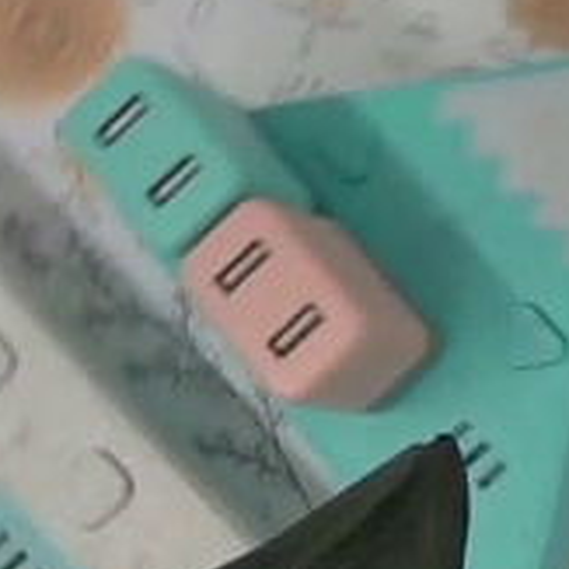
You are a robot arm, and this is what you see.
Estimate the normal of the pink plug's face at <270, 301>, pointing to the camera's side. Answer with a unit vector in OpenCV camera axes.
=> [-0.40, -0.15, -0.90]
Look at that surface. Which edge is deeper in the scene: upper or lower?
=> Upper
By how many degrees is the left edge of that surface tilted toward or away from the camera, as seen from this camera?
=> 24° away
